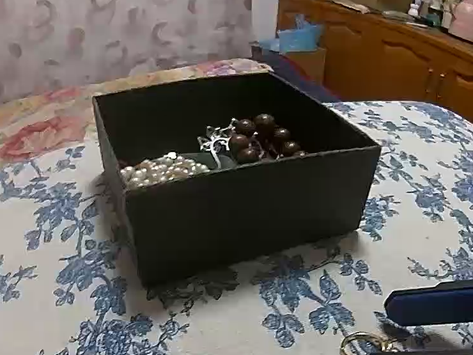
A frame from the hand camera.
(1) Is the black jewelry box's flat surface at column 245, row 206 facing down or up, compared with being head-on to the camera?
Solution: Down.
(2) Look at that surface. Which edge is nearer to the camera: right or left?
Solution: The left edge.
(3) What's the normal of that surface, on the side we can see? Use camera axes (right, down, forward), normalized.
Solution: (0.40, 0.51, -0.77)
